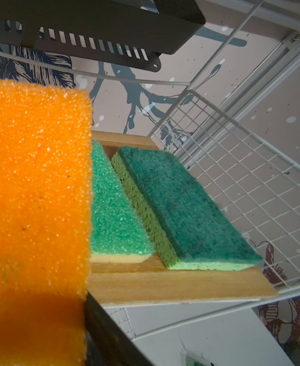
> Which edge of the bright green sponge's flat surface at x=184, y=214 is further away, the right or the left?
the right edge
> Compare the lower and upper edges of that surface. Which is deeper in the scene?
the upper edge
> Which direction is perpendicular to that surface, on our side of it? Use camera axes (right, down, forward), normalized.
x=0.56, y=-0.64, z=-0.52
